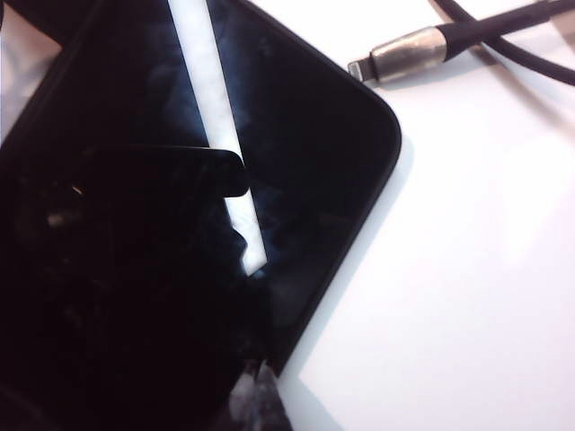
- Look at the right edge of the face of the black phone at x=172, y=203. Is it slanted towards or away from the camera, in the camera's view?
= Towards the camera.
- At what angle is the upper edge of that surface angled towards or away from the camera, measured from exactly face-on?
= 9 degrees away from the camera.
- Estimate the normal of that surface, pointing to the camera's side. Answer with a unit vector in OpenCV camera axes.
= (-0.07, -0.11, -0.99)
